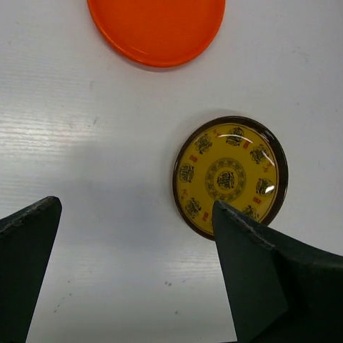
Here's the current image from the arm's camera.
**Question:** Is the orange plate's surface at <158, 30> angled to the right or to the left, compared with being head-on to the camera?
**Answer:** right

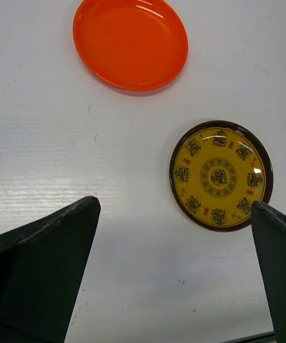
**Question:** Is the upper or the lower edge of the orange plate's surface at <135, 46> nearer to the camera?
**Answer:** lower

